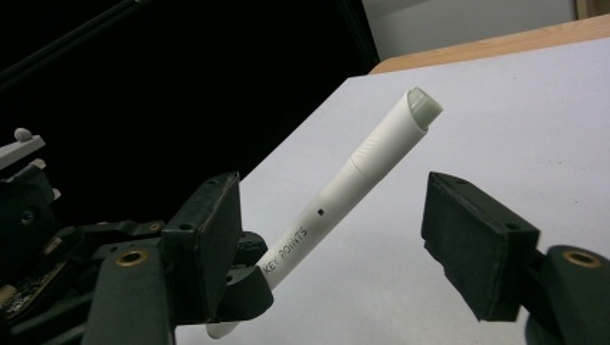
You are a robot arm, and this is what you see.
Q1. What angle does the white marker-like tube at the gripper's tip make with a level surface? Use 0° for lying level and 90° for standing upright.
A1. 26°.

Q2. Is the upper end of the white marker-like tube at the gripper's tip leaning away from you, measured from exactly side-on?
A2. No.

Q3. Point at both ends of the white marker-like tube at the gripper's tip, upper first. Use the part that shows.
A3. (430, 96) and (263, 280)

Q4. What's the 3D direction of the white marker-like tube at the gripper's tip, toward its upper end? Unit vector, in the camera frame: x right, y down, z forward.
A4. x=0.54, y=-0.69, z=-0.48

